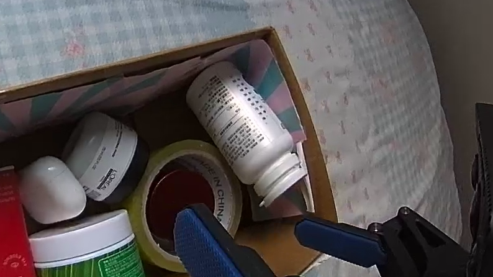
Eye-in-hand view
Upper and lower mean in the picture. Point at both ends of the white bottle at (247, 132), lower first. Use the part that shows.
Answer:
(289, 193) and (200, 73)
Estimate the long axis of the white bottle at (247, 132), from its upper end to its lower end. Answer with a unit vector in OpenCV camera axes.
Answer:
x=0.62, y=0.77, z=-0.11
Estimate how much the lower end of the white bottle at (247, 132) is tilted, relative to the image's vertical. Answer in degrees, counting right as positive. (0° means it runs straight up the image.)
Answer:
37
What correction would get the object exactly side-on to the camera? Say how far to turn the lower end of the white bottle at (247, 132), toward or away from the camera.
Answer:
Turn it 7 degrees away from the camera
